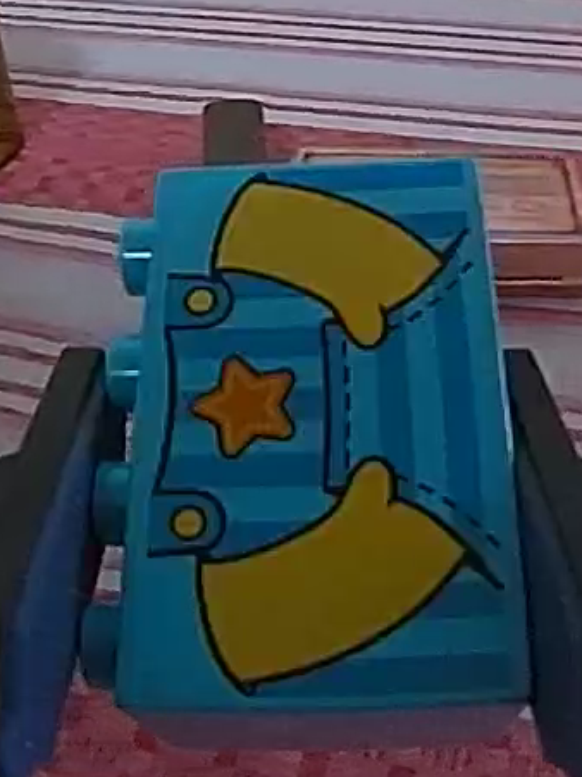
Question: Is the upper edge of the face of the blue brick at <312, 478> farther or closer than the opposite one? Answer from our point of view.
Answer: farther

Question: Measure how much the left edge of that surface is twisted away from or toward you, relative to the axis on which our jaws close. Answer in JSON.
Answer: {"direction": "away", "degrees": 6}

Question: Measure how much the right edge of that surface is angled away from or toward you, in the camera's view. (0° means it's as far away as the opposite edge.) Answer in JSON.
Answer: {"direction": "toward", "degrees": 5}

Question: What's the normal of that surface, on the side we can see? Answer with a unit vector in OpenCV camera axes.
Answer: (-0.09, -0.44, -0.89)

